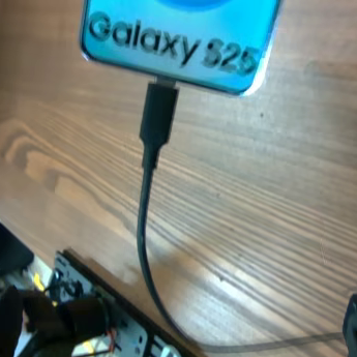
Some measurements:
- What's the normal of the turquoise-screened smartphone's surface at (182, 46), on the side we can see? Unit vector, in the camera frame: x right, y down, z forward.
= [-0.12, 0.19, -0.97]
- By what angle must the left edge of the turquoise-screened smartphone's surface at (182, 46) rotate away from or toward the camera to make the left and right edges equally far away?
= turn it 6 deg toward the camera
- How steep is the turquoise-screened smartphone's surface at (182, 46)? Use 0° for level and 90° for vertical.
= 35 deg
